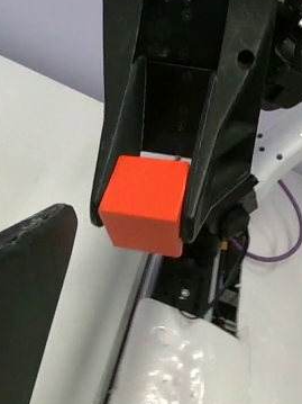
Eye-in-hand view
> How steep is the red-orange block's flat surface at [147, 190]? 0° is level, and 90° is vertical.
30°
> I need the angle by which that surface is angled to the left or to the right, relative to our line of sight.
9° to the left
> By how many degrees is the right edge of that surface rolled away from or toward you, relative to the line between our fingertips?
1° toward me
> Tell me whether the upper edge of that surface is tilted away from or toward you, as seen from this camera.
away from me
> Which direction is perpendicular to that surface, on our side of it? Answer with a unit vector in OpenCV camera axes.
x=-0.13, y=-0.54, z=-0.83
